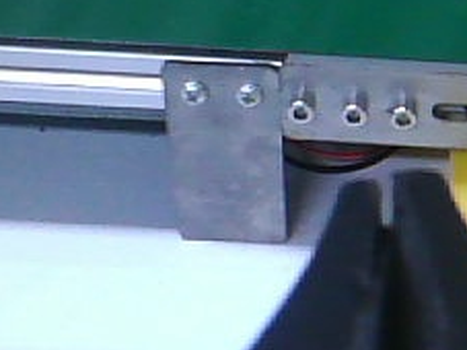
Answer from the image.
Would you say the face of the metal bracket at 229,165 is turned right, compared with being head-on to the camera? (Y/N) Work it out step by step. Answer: Normal (right, down, forward): (-0.19, 0.68, -0.71)
Result: N
